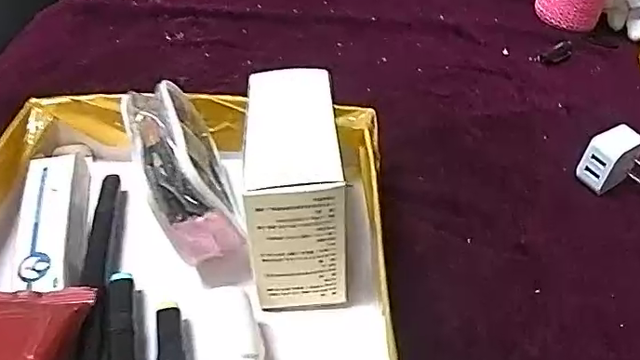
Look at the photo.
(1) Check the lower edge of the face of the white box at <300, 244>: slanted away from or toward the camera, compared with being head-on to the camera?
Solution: away from the camera
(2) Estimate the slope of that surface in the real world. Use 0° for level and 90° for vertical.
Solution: 88°
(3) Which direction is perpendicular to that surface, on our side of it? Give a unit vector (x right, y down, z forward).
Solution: x=0.06, y=0.59, z=-0.81
